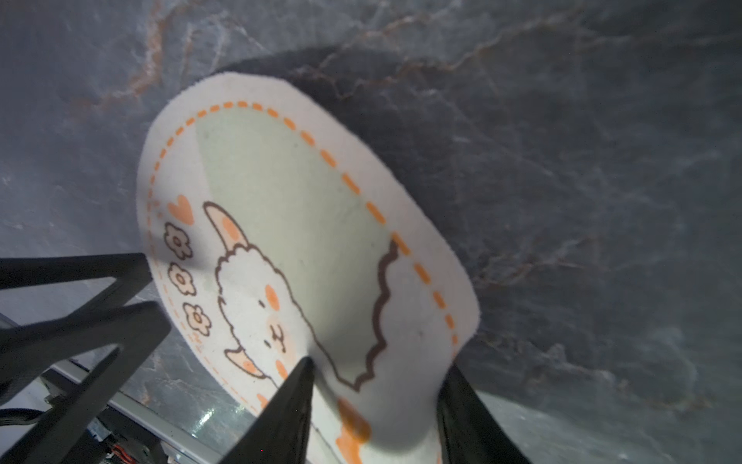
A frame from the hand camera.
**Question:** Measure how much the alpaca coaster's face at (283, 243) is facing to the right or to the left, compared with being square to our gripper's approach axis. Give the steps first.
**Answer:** Normal (right, down, forward): (-0.42, 0.31, -0.85)
Fingers: (0.01, -0.46, 0.89)
Result: 25 deg left

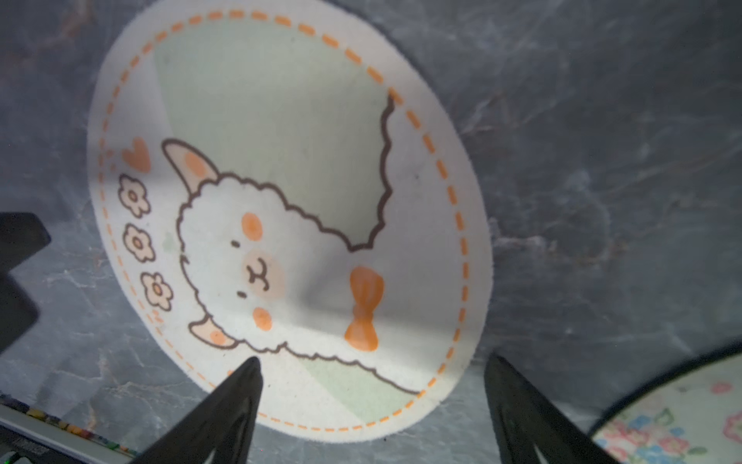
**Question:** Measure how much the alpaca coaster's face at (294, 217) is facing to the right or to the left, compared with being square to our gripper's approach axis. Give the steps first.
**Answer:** Normal (right, down, forward): (-0.24, 0.32, -0.92)
Fingers: (0.01, -0.46, 0.89)
Result: 14 deg left

